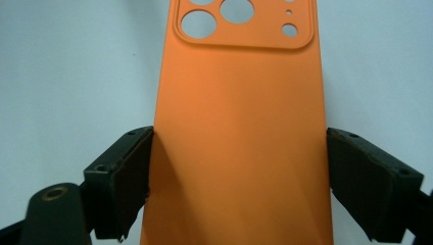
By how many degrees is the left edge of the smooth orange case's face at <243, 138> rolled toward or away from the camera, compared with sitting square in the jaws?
0 degrees
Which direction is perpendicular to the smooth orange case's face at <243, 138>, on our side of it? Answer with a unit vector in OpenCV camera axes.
x=0.01, y=-0.21, z=-0.98
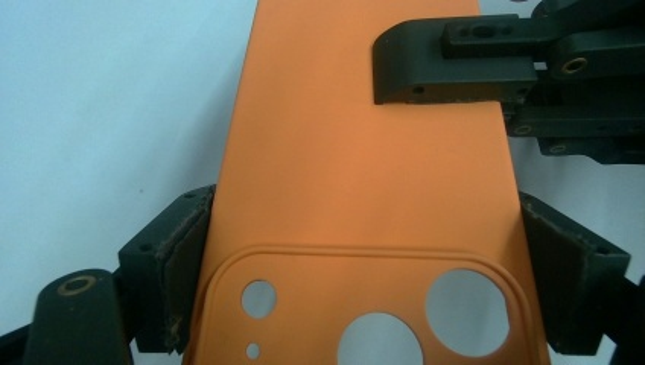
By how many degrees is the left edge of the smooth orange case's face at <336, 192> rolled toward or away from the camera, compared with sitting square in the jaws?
1 degree away
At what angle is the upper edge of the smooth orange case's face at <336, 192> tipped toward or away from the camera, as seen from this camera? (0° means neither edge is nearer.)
17 degrees away
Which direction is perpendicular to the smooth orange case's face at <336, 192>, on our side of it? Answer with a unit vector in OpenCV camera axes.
x=-0.02, y=-0.32, z=-0.95
